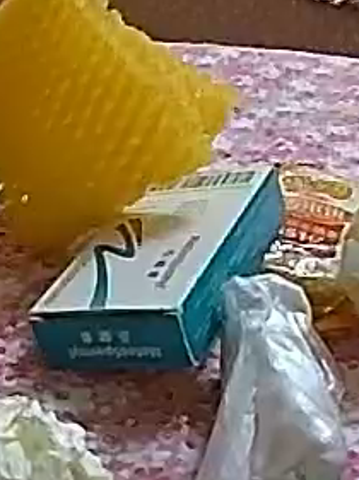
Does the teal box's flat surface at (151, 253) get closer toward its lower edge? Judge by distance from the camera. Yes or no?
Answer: Yes.
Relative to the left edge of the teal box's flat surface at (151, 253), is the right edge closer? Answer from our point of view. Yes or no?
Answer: Yes.
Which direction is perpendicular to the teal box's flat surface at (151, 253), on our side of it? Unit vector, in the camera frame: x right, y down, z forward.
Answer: [-0.26, -0.87, -0.43]
